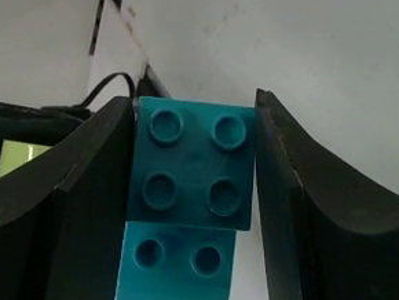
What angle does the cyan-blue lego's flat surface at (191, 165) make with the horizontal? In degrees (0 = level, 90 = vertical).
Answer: 66°
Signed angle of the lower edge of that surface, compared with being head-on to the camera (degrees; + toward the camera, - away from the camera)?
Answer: -2
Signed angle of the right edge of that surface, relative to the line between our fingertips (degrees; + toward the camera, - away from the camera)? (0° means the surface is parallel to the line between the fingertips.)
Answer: -4
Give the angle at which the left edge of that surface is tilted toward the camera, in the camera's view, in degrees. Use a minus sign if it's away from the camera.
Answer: 1
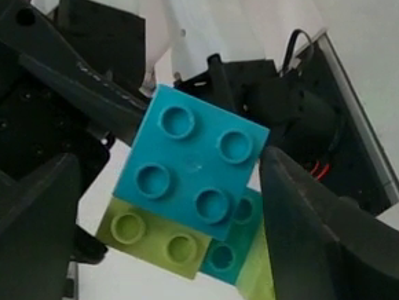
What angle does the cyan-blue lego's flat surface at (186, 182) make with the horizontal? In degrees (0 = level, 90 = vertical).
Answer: 65°
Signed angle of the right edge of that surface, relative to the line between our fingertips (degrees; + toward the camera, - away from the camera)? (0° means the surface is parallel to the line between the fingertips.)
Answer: -7
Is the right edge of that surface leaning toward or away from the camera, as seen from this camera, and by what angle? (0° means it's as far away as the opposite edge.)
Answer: 6° away
